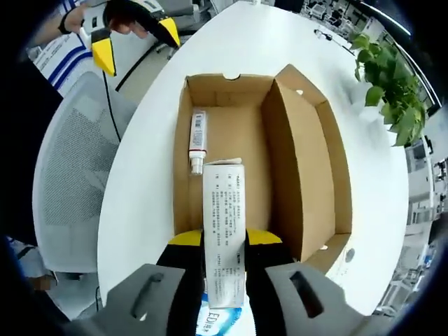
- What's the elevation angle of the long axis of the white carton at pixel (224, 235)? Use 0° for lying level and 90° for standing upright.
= 3°
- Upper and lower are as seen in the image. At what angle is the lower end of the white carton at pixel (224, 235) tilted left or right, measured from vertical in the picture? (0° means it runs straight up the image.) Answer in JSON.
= {"direction": "right", "degrees": 1}
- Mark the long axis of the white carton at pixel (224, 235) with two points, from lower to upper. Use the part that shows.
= (226, 309) and (223, 158)
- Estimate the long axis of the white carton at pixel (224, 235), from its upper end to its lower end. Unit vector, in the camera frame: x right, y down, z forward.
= (0.01, 0.98, -0.18)
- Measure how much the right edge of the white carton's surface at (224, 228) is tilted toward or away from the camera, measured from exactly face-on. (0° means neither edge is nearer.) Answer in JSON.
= {"direction": "away", "degrees": 3}
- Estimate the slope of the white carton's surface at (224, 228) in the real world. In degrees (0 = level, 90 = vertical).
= 4°
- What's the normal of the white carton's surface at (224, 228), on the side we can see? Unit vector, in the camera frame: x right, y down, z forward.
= (0.06, -0.18, -0.98)
